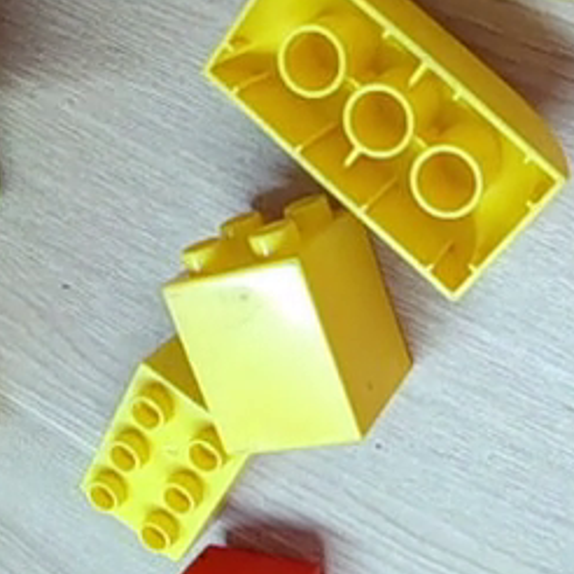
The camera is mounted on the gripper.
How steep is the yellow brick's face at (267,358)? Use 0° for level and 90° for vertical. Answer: 1°
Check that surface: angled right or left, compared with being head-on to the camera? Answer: left
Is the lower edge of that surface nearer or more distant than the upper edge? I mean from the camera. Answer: more distant
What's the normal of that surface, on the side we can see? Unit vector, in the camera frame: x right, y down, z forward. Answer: (-0.39, 0.37, -0.84)
